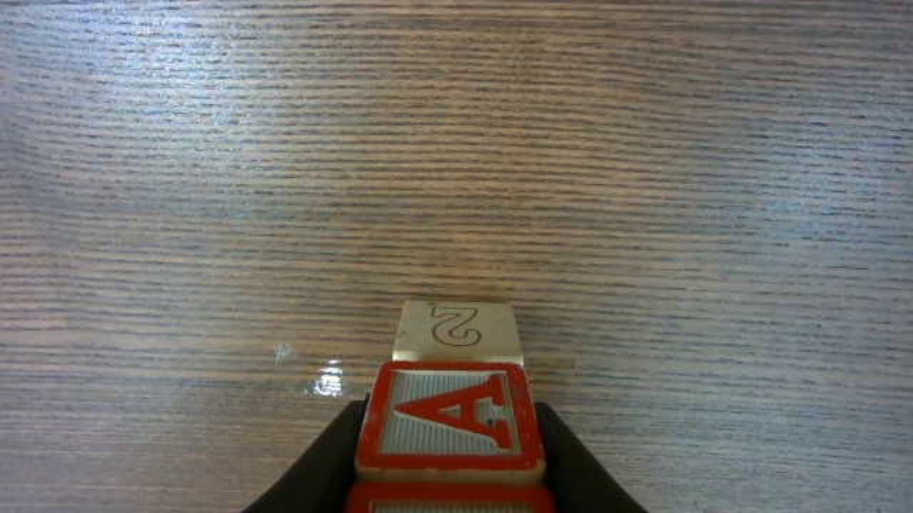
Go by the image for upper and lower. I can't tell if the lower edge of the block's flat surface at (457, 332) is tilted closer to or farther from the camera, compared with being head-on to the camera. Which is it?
closer to the camera
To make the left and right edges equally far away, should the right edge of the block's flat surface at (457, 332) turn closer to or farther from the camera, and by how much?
turn it 5° closer to the camera
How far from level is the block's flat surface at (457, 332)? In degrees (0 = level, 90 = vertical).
86°
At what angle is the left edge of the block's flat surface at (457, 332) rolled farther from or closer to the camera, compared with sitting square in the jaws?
1° closer to the camera
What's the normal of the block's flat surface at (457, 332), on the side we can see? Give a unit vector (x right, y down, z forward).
x=0.03, y=-0.97, z=-0.25
